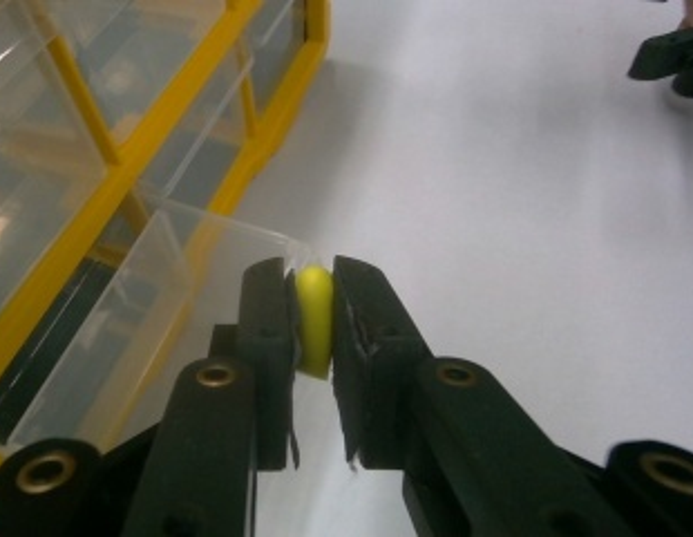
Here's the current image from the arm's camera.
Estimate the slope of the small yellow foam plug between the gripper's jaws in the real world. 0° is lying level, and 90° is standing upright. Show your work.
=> Ends: upper column 315, row 267; lower column 316, row 379
Axis, lower to upper (right, down, forward): [-0.01, -1.00, -0.03]
Up: [0.06, -0.52, -0.85]
Result: 33 deg
